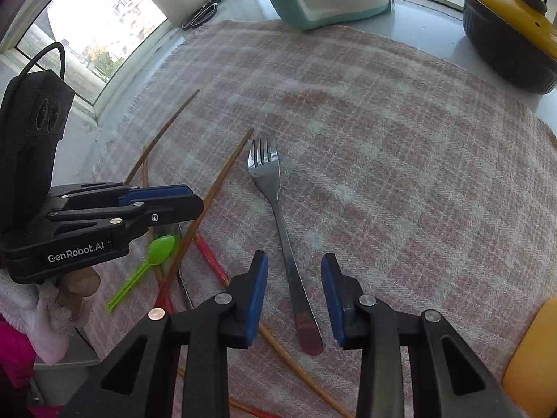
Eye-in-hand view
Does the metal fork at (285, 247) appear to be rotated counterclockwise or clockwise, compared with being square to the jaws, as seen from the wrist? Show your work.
Ends: upper (257, 137); lower (315, 355)
Axis, lower to upper (right, down, forward): (-0.24, -0.94, 0.25)
Fingers: (0.05, -0.30, 0.95)
Result: counterclockwise

